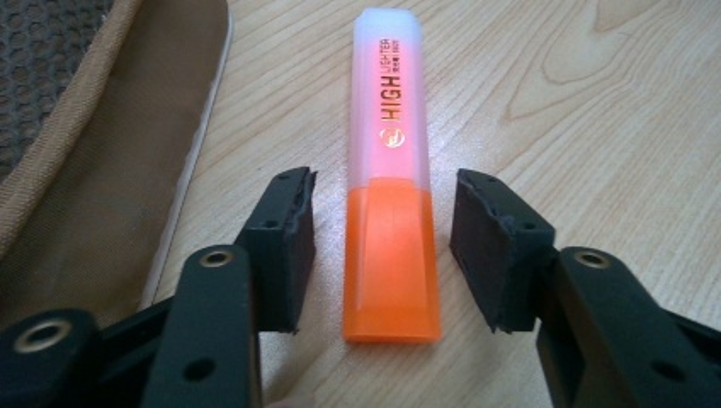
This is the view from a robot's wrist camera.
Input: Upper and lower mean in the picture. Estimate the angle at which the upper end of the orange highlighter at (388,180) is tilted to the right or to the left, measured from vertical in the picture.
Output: To the right by 1°
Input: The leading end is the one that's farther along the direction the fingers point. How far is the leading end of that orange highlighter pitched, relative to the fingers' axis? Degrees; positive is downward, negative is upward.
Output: -44
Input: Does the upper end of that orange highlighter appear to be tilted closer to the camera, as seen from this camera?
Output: No
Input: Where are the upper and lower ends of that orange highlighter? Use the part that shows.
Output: (392,8) and (384,343)
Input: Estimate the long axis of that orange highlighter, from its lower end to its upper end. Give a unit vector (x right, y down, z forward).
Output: [0.06, -0.88, 0.47]
